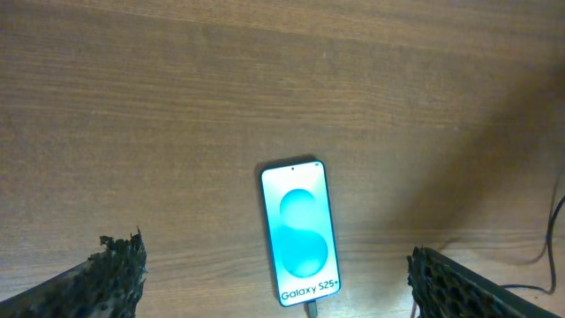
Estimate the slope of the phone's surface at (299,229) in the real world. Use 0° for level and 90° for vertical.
1°
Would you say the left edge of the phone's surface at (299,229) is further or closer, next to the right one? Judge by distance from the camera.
closer
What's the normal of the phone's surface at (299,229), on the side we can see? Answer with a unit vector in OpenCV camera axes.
[0.23, 0.01, -0.97]
